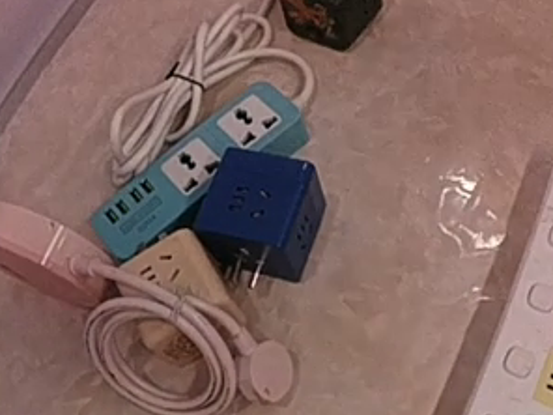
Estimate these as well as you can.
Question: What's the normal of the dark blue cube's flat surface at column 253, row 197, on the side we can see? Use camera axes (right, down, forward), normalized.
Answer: x=-0.20, y=-0.44, z=-0.87

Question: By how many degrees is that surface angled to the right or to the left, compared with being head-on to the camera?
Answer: To the left by 15°.

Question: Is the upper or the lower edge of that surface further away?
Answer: The upper edge.

